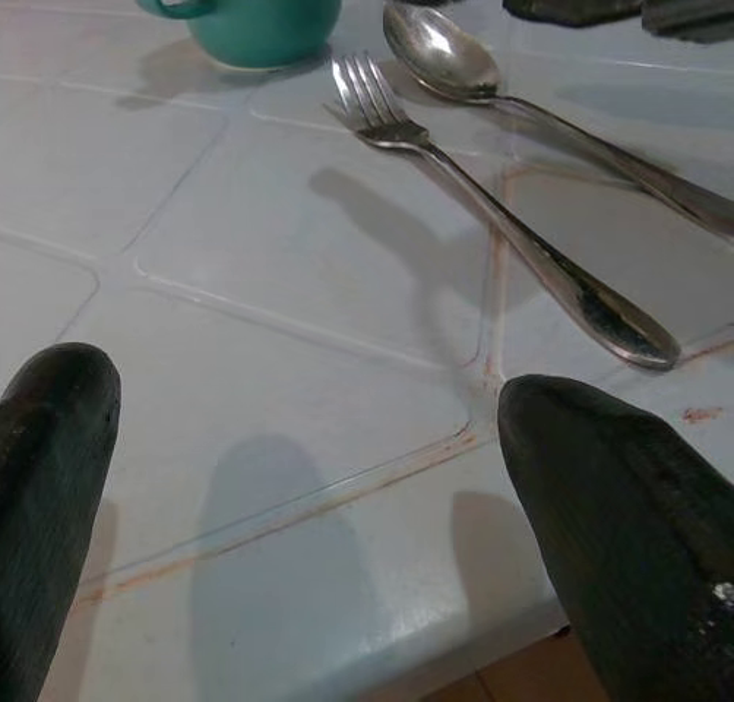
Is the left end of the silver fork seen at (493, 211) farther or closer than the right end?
Farther.

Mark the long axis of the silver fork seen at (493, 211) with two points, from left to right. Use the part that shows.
(329, 67) and (668, 368)

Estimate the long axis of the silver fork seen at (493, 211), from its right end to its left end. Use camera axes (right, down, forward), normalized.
x=-0.45, y=-0.68, z=0.57

